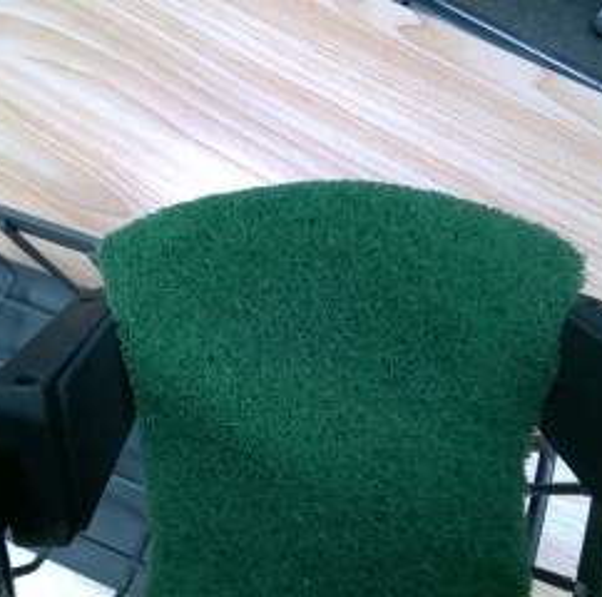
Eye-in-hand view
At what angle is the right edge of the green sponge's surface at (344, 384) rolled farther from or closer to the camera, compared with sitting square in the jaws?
0 deg.

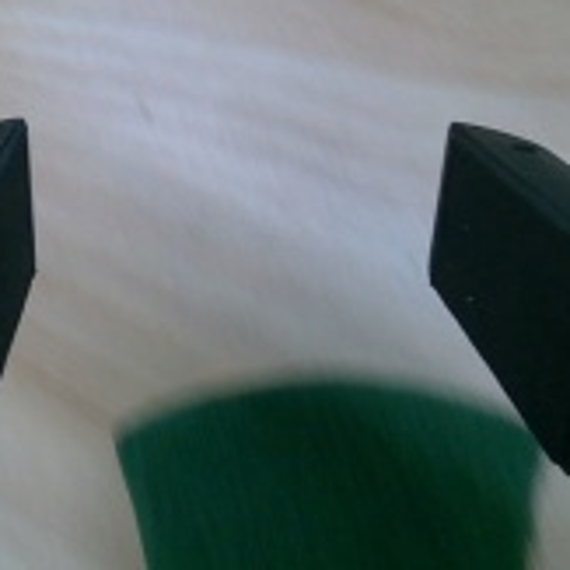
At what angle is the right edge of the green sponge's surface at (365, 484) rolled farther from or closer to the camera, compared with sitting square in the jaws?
Closer by 3 deg.

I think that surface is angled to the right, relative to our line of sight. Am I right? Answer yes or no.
Yes.

